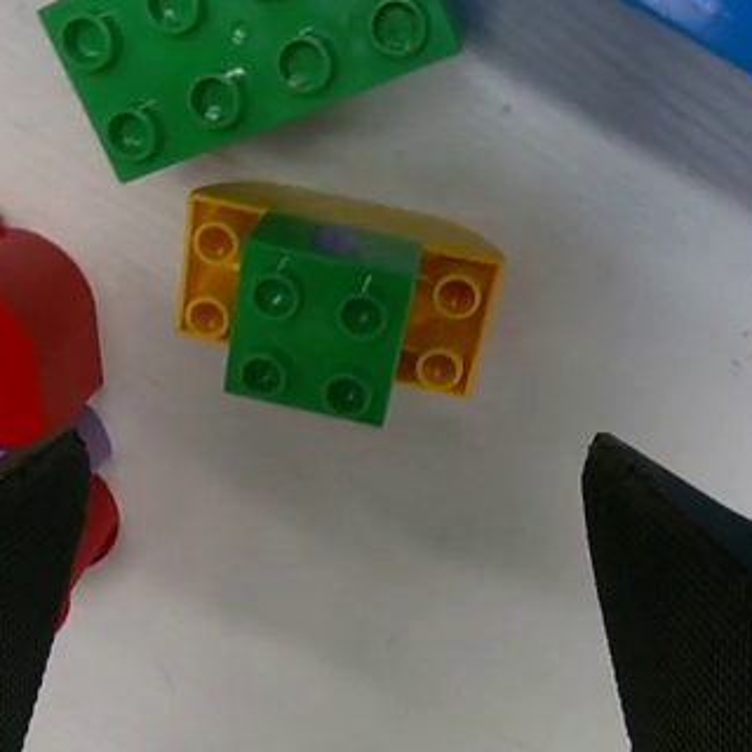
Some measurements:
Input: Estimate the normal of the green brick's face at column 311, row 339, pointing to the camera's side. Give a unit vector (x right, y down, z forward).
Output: [-0.10, 0.42, -0.90]
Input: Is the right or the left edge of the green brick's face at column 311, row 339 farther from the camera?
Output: left
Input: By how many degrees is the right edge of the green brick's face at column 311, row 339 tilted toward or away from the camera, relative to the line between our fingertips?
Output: toward by 6 deg
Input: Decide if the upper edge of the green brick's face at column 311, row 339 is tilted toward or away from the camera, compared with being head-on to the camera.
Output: toward
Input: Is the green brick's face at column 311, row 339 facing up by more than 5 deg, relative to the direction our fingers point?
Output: yes
